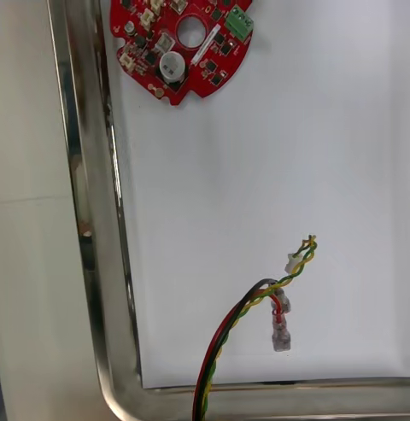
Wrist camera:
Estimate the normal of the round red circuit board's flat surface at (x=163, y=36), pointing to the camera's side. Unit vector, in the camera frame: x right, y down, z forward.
[0.04, 0.07, -1.00]
